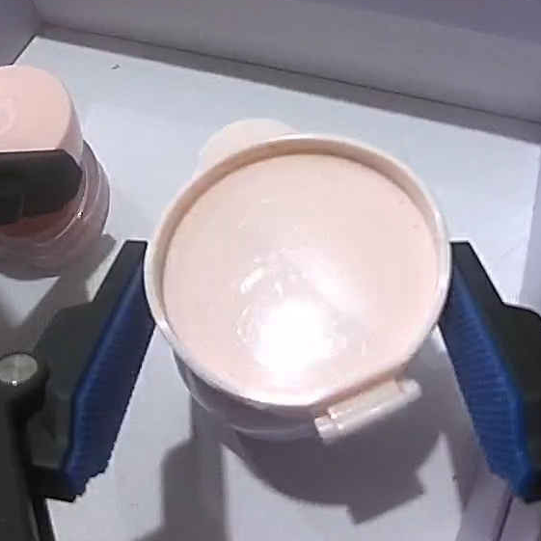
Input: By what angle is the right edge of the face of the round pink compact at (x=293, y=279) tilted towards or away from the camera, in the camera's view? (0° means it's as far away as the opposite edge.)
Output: 6° towards
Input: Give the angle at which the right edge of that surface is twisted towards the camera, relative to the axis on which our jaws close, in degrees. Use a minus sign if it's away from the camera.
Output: 5
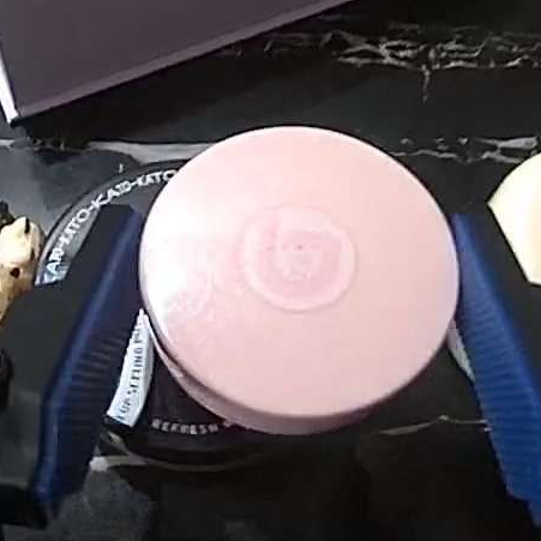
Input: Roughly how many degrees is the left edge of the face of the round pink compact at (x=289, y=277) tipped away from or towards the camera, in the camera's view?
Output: 5° towards
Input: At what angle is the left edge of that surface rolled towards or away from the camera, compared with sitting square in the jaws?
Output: 5° towards
